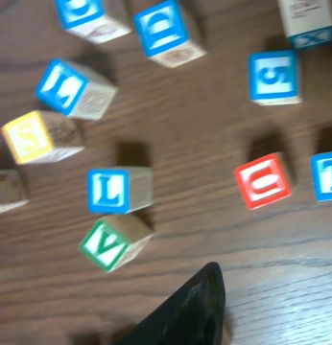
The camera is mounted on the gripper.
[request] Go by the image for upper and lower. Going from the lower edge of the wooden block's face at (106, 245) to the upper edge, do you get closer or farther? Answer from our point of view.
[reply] closer
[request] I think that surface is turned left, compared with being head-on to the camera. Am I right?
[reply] yes
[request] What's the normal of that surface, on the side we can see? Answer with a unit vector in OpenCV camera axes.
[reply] [-0.48, 0.08, -0.87]
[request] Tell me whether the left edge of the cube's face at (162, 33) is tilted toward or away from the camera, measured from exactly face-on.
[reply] away from the camera
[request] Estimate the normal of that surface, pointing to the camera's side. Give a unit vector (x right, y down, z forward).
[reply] [-0.49, 0.07, -0.87]
